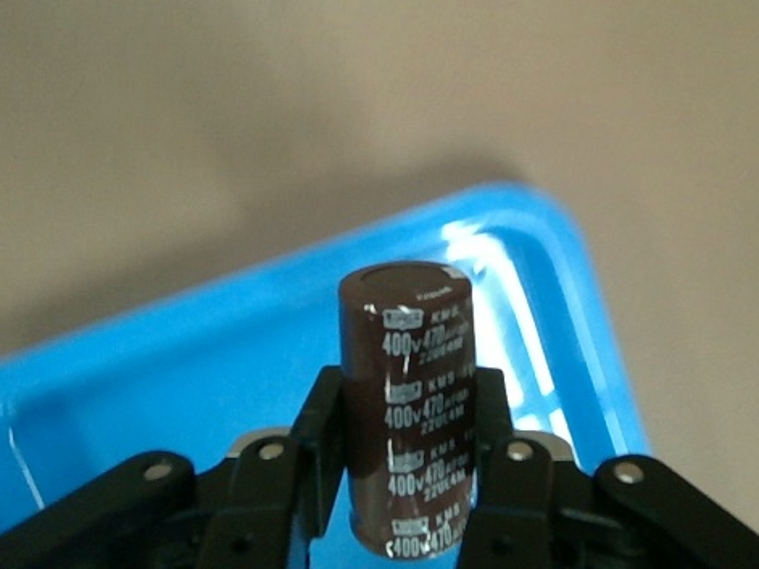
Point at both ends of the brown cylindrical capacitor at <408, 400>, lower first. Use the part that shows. <415, 558> and <403, 262>
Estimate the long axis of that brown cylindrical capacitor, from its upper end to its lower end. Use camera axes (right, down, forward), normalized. x=0.05, y=0.95, z=0.29
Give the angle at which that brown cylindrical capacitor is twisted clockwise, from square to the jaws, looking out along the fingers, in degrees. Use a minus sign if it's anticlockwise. 0
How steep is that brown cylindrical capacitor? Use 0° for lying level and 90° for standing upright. 4 degrees
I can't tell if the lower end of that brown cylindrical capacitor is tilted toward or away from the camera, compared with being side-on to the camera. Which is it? Away from the camera
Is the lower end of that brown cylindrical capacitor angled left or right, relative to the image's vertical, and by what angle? 2 degrees right
